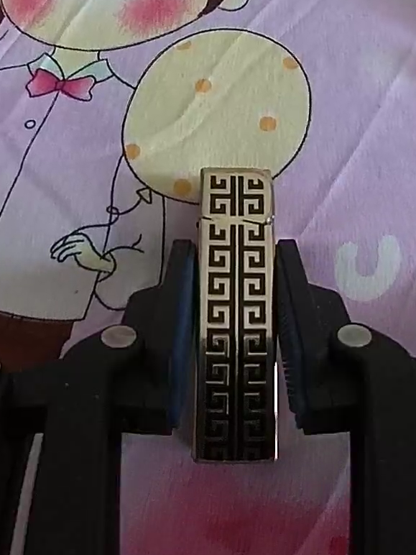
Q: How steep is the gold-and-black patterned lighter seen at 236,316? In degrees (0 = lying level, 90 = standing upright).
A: 1°
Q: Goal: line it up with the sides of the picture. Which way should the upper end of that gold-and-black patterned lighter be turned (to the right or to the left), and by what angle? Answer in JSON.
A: {"turn": "left", "degrees": 1}
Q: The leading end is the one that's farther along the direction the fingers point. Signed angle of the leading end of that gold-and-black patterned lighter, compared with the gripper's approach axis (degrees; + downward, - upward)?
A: -47
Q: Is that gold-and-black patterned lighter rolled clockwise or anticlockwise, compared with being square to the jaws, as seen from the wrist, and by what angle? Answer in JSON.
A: {"direction": "clockwise", "degrees": 1}
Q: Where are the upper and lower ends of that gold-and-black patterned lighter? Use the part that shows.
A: 237,167 and 234,462
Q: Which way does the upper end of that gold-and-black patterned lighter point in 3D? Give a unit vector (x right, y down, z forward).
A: [0.03, -0.98, 0.18]
